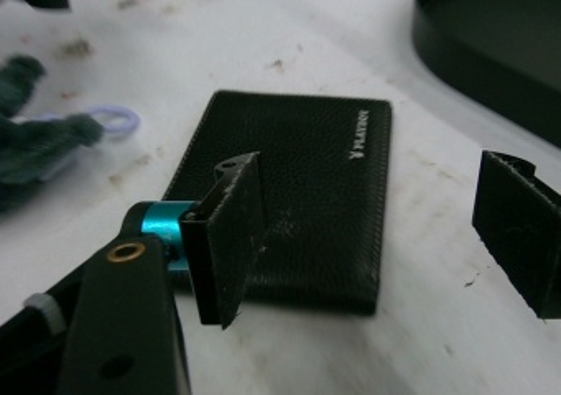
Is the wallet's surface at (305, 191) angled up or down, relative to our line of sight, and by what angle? 36° up
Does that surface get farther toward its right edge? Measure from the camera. No
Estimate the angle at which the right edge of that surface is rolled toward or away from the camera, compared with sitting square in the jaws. 5° toward the camera
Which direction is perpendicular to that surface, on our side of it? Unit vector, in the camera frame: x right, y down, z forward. [-0.21, -0.57, -0.80]
